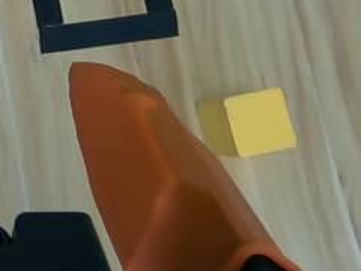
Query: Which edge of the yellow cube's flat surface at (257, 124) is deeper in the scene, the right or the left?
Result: right
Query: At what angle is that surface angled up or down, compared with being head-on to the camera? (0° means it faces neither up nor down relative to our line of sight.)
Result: up by 4°
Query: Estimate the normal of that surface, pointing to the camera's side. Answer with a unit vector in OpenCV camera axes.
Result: [0.42, -0.04, -0.91]
